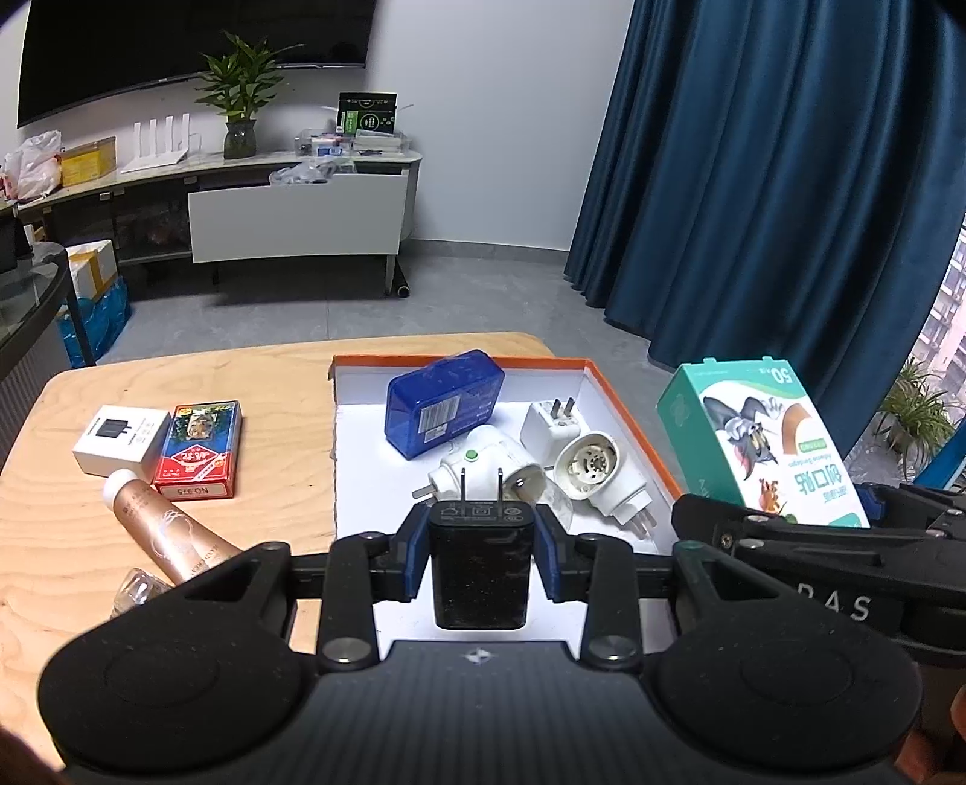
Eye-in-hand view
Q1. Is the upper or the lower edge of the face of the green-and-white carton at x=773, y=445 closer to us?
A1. The lower edge

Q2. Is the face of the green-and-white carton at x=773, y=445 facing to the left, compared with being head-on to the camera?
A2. No

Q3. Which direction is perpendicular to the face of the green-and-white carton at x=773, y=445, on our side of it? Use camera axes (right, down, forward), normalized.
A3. [0.08, -0.60, -0.79]

